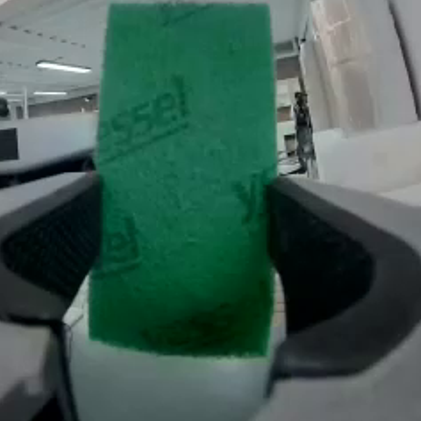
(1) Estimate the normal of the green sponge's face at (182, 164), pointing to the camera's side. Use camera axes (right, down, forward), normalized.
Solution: [0.08, 0.28, -0.96]
